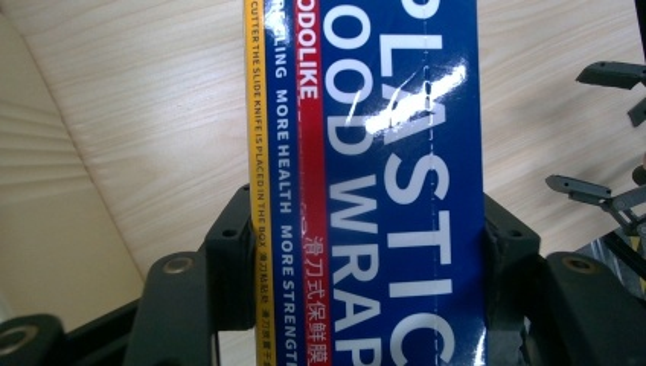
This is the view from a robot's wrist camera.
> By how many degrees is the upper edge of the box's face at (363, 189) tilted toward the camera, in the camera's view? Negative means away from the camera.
1
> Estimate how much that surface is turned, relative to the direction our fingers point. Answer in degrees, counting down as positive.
-18
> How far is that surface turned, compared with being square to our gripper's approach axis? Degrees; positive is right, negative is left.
3
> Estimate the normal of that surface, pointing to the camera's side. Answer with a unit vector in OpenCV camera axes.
(0.05, 0.00, -1.00)
